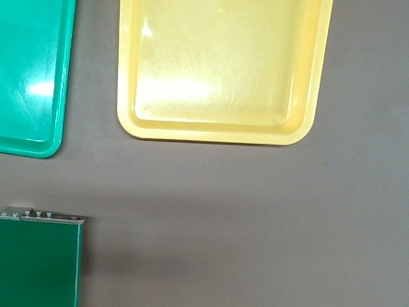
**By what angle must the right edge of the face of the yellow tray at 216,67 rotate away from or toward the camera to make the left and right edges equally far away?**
Turn it toward the camera by 13 degrees

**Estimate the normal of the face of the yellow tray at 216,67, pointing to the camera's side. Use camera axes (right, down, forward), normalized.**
x=0.19, y=0.04, z=-0.98

